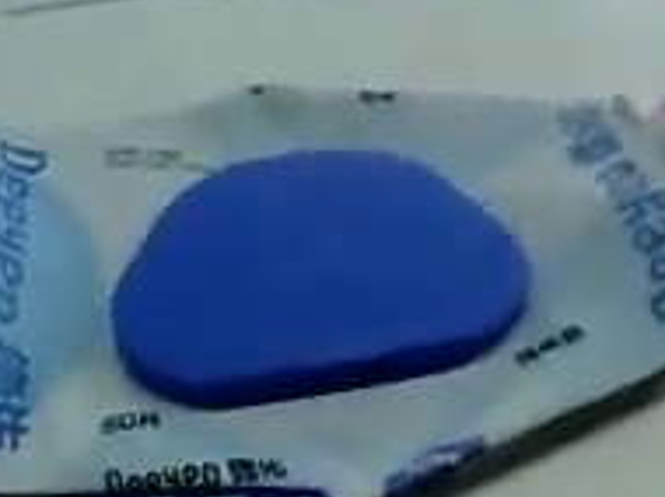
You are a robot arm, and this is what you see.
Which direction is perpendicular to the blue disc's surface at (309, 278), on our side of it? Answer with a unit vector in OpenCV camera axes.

[0.00, -0.64, -0.77]

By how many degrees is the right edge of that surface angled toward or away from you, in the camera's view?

2° toward

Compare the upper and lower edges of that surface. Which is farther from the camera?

upper

